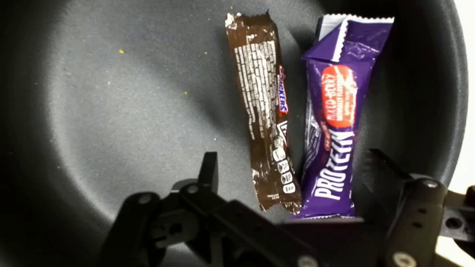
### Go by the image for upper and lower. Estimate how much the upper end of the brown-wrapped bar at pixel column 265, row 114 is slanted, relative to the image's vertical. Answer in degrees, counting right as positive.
-7

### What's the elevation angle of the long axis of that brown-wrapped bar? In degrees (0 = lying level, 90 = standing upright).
2°

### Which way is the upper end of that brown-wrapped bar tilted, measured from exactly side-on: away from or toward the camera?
toward

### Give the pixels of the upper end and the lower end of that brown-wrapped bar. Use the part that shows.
column 252, row 8 and column 278, row 215

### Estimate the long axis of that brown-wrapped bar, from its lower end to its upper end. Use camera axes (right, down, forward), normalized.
(-0.15, -0.95, -0.26)

